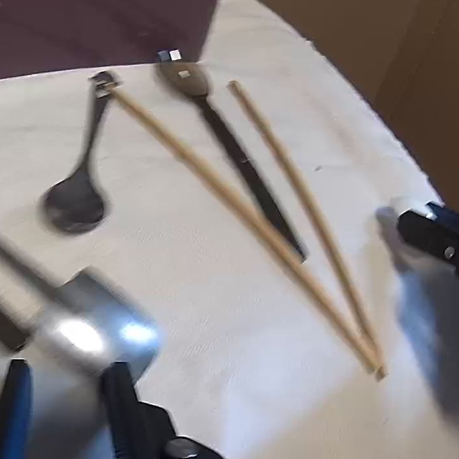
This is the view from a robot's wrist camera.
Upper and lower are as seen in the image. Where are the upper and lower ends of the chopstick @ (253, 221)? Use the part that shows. (107, 87) and (376, 373)
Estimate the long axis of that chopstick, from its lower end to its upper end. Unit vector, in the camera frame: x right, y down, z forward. x=-0.67, y=-0.70, z=0.26
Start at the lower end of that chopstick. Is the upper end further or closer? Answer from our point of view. further
